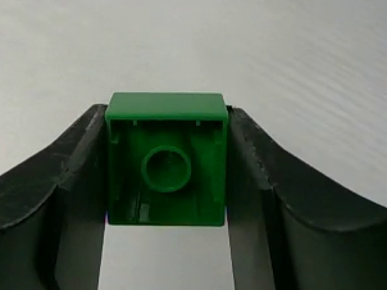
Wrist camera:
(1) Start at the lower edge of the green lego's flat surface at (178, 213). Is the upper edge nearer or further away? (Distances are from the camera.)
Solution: nearer
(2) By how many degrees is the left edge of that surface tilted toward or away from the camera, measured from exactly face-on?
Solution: toward by 1 degree
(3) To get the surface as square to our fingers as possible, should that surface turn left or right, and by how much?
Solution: turn it left by 1 degree
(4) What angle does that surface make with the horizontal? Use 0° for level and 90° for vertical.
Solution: 3 degrees
